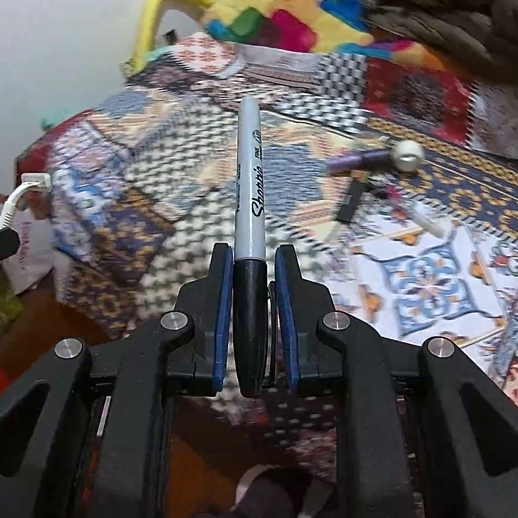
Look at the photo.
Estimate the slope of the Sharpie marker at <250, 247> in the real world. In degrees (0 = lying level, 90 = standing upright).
5°.

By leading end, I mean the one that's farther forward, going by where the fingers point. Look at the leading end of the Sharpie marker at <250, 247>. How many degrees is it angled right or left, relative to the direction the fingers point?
0°.

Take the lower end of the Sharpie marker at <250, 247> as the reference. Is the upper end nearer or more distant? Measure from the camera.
More distant.

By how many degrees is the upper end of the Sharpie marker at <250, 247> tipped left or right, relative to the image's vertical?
0°.

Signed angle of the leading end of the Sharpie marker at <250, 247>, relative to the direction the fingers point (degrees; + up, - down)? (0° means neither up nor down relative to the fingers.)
35

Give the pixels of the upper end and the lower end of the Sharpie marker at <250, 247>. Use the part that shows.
<249, 96> and <251, 397>

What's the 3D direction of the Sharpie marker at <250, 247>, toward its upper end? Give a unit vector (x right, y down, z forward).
(-0.02, -0.90, 0.43)

